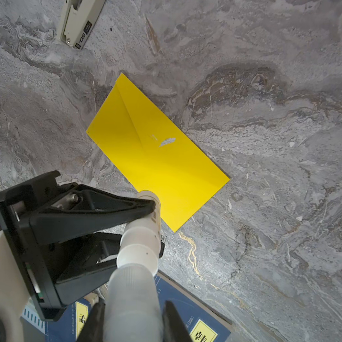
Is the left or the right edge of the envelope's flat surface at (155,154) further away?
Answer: left
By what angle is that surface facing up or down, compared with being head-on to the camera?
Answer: 0 degrees
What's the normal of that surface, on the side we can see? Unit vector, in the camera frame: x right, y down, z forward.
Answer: x=-0.25, y=0.06, z=-0.97
